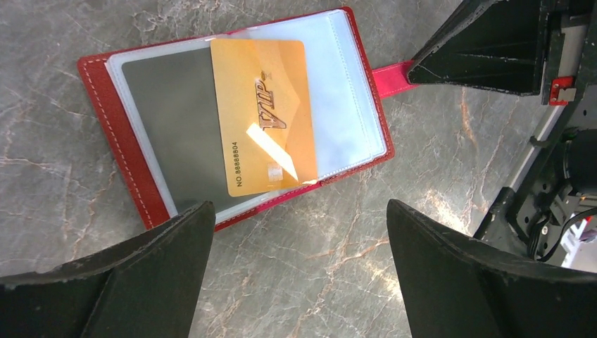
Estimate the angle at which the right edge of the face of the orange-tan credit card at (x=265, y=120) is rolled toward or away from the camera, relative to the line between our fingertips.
20 degrees away from the camera
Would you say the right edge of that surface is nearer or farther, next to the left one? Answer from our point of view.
Farther
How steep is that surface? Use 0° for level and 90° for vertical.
3 degrees
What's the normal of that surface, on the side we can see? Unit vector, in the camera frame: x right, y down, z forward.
[0.33, 0.02, -0.94]
